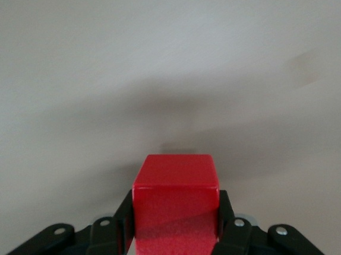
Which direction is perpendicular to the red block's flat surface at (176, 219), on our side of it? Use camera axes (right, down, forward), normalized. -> [-0.10, 0.24, -0.97]
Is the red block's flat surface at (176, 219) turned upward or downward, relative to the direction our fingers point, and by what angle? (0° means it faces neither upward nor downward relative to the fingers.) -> down by 6 deg
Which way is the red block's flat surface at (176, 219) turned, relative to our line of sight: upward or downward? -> down
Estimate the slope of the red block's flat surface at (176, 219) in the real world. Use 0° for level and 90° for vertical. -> 5 deg
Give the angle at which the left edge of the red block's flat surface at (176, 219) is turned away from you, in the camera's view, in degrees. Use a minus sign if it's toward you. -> 5
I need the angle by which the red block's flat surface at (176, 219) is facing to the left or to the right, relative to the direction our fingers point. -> left by 1 deg
